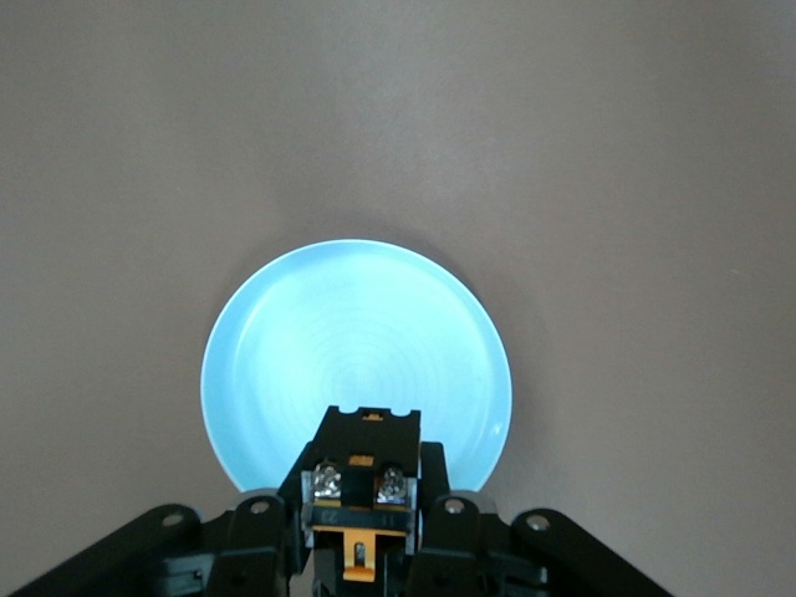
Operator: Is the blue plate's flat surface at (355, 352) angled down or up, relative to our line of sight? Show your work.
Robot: Normal (right, down, forward): [-0.08, 0.09, -0.99]
Result: Down.
